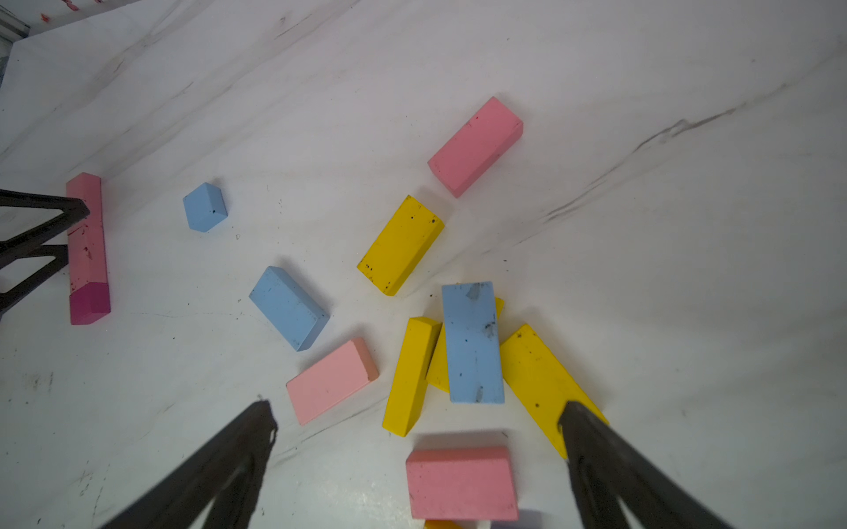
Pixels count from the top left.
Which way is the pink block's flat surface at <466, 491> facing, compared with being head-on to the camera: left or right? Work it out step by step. Normal (right, down, forward): (-0.24, -0.10, -0.96)
Result: Left
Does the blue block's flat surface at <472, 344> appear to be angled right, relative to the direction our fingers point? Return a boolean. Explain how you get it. Normal (right, down, forward): (-0.26, -0.14, -0.96)
Fingers: (-0.02, -0.47, 0.88)
Result: False
